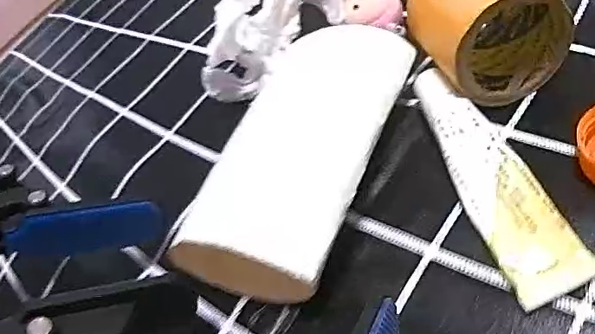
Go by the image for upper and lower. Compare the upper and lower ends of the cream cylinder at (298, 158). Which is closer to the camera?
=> The lower end.
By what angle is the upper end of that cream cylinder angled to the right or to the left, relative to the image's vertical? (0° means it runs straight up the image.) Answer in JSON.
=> {"direction": "right", "degrees": 28}
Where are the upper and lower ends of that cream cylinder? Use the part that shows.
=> (376, 20) and (230, 300)
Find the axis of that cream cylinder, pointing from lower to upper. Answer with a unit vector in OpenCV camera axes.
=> (0.41, -0.78, 0.48)
